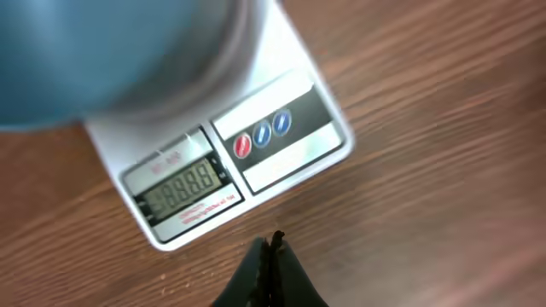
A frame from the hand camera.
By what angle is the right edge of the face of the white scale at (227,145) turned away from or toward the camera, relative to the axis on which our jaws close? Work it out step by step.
Normal (right, down, forward): x=-0.09, y=0.09, z=-0.99
Line between the fingertips: x=1.00, y=0.01, z=0.00
Result: 5 deg toward the camera

